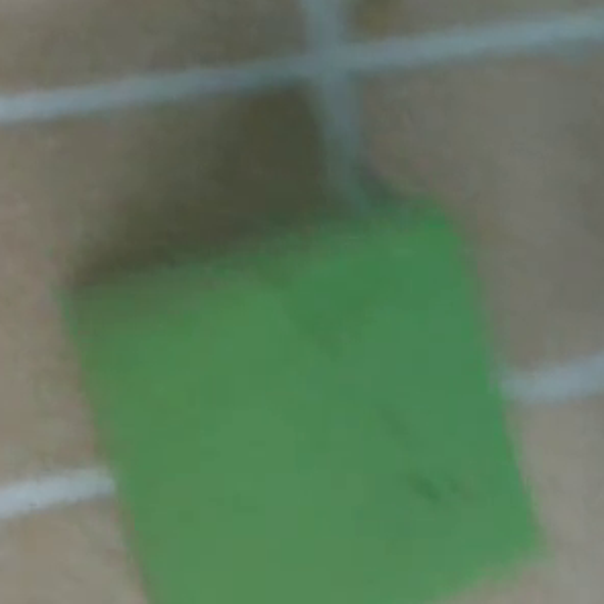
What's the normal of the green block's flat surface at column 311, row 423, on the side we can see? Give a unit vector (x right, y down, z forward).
[0.15, 0.10, -0.98]
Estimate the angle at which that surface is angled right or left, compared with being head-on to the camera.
Right by 9 deg
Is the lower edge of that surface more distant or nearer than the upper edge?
More distant
